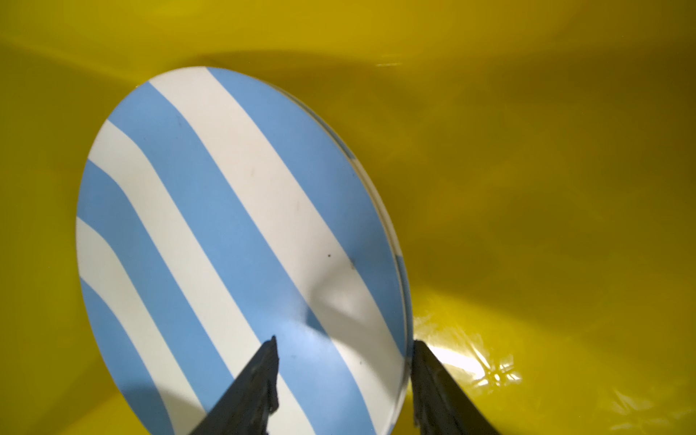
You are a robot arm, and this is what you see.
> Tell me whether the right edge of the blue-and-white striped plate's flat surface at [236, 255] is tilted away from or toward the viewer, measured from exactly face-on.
Toward.
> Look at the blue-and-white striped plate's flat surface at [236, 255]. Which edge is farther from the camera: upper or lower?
Lower.
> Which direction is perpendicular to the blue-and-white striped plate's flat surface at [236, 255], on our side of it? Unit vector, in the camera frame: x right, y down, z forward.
(-0.32, 0.16, -0.93)
